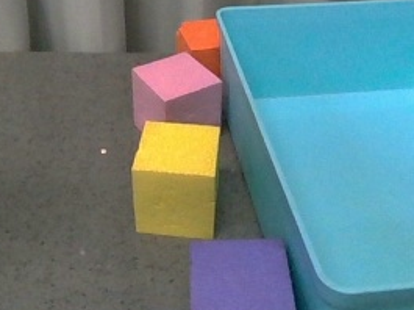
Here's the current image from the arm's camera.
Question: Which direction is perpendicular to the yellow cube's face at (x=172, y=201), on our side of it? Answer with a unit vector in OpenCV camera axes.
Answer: x=-0.10, y=0.64, z=-0.76

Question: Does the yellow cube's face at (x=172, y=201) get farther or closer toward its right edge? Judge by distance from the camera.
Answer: Closer

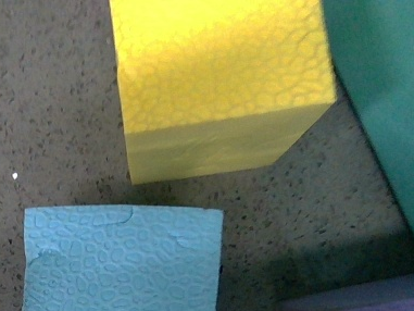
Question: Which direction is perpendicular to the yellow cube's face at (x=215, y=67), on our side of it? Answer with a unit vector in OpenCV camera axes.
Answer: x=0.14, y=-0.26, z=-0.96

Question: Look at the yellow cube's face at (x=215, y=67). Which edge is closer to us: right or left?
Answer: Left

